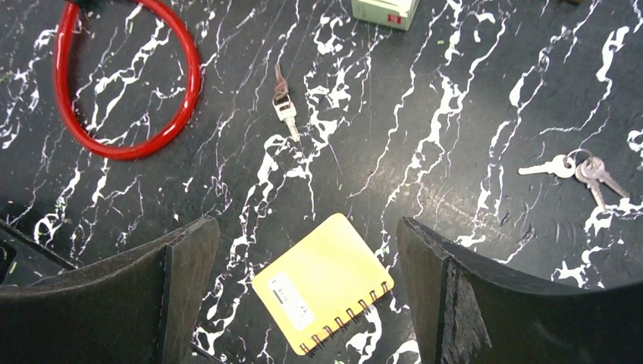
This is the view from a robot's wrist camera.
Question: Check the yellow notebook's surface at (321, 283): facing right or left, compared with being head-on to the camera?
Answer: left

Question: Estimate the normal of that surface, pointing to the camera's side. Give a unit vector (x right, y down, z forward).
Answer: x=-0.19, y=-0.20, z=-0.96

